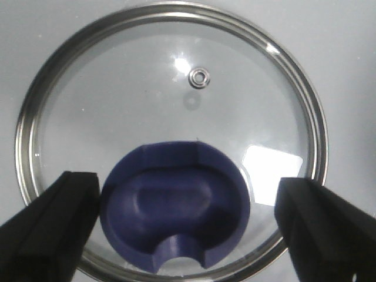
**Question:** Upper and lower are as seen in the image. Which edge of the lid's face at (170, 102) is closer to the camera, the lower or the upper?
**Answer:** Upper

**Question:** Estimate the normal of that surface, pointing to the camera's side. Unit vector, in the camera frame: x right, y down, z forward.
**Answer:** [0.04, 0.28, -0.96]

